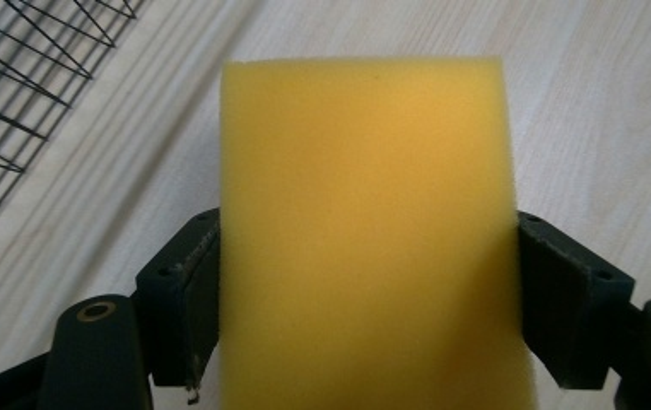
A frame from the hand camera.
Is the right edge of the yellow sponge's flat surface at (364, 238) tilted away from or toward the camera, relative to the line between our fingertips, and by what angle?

away from the camera by 1°

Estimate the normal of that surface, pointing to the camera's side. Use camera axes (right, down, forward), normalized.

x=0.01, y=-0.05, z=-1.00

